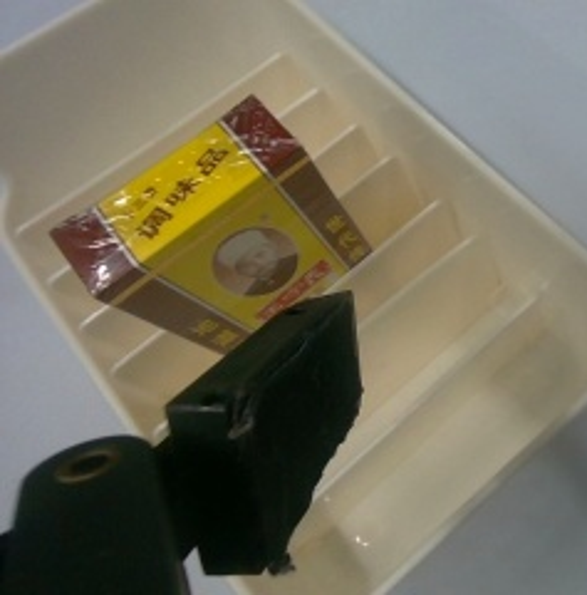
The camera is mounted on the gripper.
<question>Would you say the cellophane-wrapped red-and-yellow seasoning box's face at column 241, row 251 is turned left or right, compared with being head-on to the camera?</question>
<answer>Right</answer>
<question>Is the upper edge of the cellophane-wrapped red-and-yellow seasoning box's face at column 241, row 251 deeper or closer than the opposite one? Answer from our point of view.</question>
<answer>Closer</answer>
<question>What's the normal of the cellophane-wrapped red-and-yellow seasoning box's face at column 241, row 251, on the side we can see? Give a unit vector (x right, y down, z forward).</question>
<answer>x=0.52, y=0.67, z=-0.52</answer>
